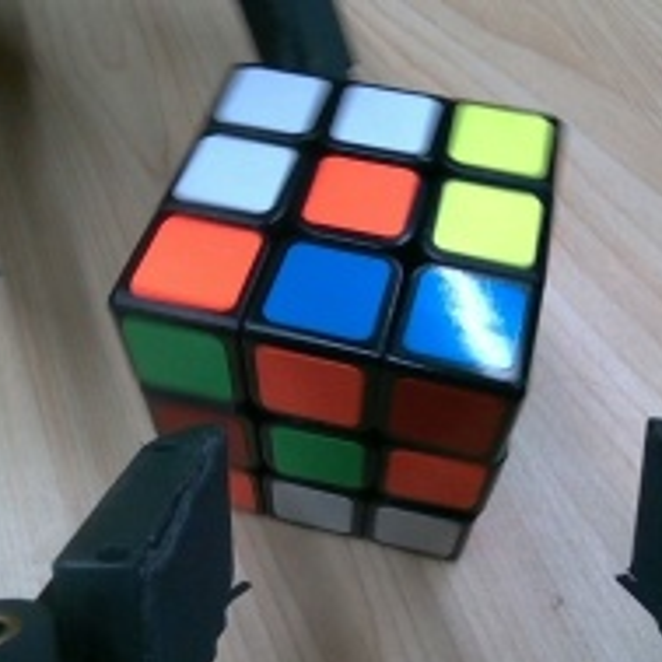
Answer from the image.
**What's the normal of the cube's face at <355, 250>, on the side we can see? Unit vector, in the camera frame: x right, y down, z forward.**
x=0.00, y=-0.60, z=-0.80

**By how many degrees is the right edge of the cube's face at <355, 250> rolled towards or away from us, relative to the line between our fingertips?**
Away from us by 2°.

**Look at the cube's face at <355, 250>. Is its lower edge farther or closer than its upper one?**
Closer.

